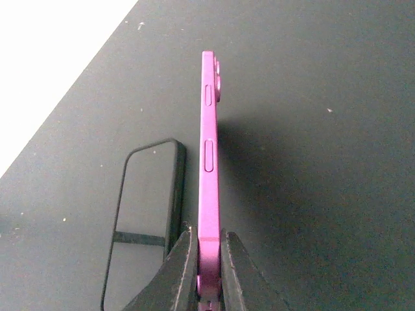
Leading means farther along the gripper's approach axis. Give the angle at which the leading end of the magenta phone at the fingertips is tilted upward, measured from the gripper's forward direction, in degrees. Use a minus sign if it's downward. 29
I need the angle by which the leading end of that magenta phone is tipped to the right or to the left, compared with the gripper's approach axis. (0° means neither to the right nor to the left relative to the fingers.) To the left by 1 deg
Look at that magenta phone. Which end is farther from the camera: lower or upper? The upper end
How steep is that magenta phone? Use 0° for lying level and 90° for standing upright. 10 deg
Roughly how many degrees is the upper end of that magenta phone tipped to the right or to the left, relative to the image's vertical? To the left by 1 deg
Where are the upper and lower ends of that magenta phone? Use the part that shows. (207, 51) and (210, 310)
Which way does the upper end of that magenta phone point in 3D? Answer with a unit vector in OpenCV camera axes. (0.00, -0.81, 0.59)
